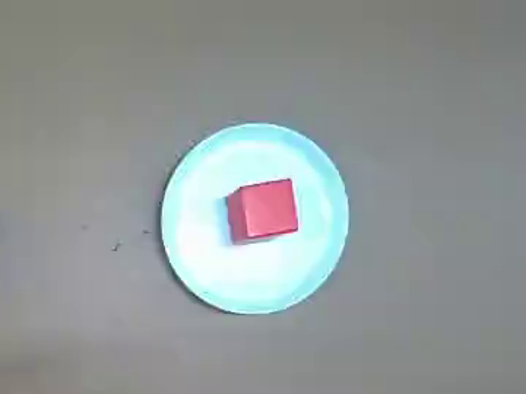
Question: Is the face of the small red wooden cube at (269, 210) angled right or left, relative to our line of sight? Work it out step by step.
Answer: Normal (right, down, forward): x=0.28, y=-0.18, z=-0.94
Result: Right

